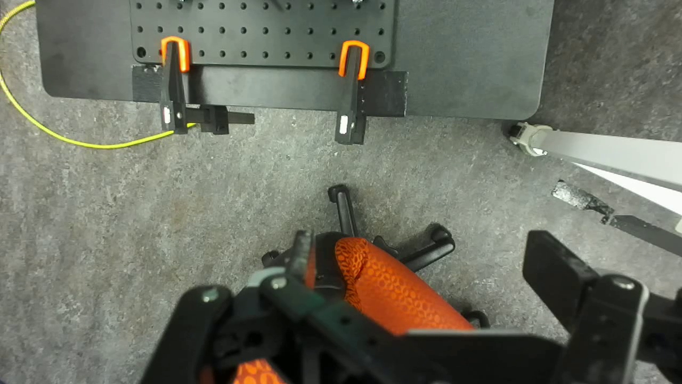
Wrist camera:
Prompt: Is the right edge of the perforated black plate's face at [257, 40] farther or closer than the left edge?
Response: Closer.

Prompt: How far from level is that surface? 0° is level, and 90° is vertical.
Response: 2 deg.

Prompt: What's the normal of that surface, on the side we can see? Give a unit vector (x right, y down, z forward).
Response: x=-0.17, y=0.22, z=-0.96

